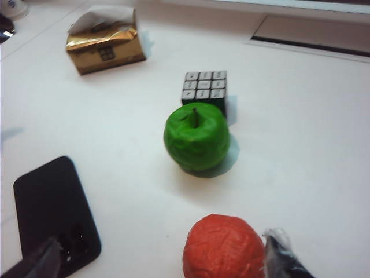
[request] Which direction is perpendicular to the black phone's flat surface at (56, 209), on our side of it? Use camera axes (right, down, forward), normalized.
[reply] (-0.15, -0.64, -0.75)
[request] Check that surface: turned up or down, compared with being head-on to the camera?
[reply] Up.
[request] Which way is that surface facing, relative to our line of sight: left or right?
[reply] Left.
